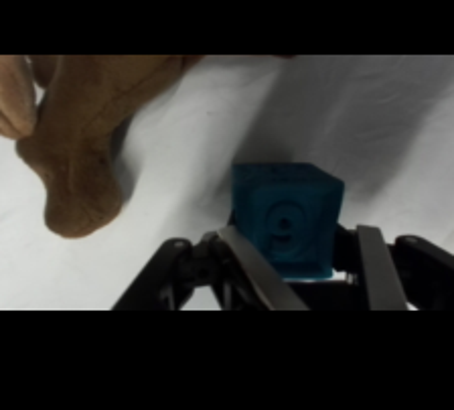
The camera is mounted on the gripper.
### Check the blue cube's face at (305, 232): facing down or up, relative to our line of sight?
down

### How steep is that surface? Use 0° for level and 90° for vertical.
2°

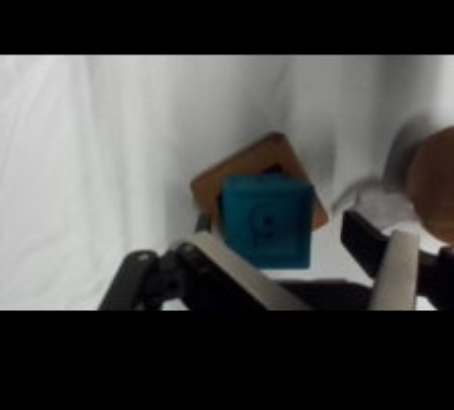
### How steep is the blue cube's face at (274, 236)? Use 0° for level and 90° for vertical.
3°

